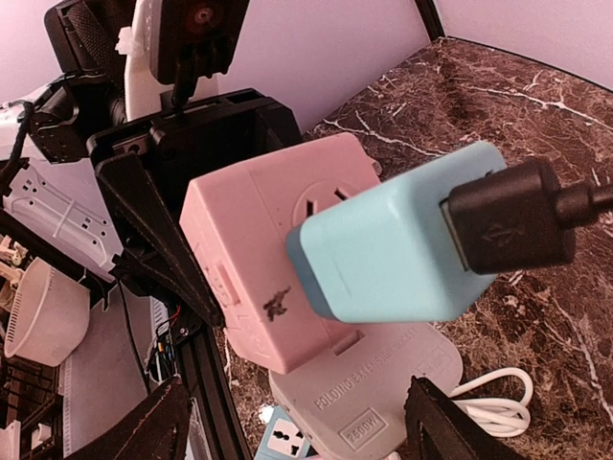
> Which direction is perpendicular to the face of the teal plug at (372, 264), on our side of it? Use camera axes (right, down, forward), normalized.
x=-0.75, y=0.37, z=-0.54
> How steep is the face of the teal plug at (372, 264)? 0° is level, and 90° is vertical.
58°
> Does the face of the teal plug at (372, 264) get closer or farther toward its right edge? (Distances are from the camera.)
closer
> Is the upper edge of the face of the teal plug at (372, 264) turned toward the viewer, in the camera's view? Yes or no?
yes
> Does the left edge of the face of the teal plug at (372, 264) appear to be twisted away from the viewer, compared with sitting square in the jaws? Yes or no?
yes
